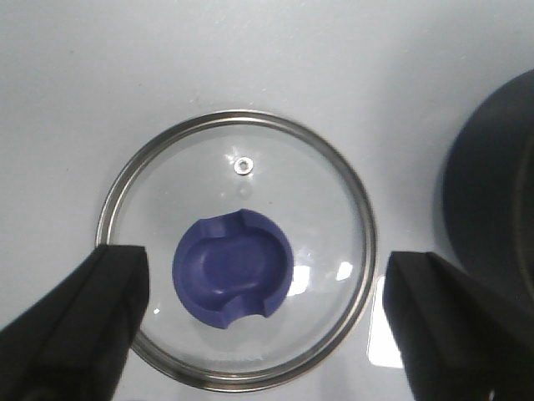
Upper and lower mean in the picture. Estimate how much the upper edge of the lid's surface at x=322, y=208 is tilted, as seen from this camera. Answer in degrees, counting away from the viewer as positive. -5
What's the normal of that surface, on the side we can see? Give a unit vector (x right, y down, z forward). x=0.02, y=0.07, z=-1.00
